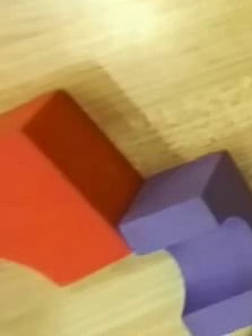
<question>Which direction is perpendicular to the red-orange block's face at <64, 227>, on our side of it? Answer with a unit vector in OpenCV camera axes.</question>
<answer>[-0.26, 0.55, -0.79]</answer>
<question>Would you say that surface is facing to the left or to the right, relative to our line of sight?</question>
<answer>Left.</answer>
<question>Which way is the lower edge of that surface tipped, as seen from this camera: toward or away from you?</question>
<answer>Away.</answer>
